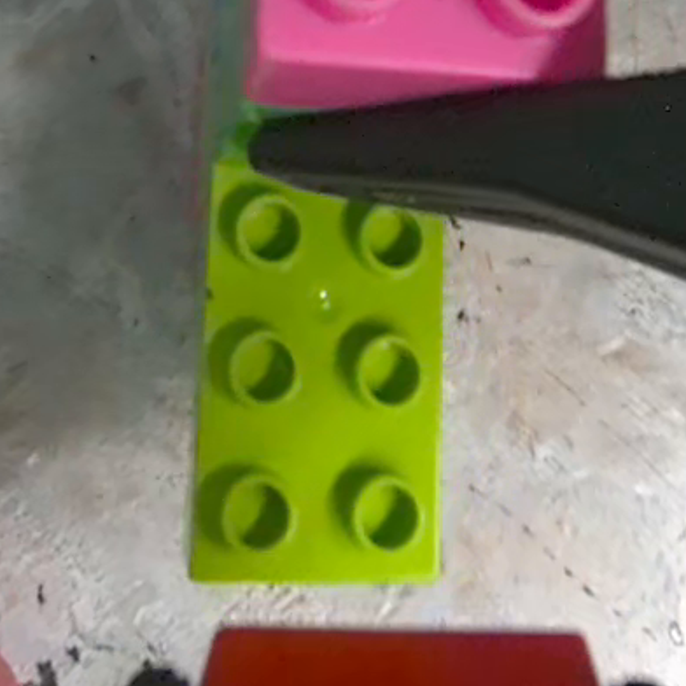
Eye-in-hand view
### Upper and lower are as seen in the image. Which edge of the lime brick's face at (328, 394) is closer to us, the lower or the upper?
Upper

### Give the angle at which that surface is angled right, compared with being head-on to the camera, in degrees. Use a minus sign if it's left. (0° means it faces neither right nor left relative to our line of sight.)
2

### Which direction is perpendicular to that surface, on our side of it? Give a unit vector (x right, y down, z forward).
x=0.05, y=0.11, z=-0.99

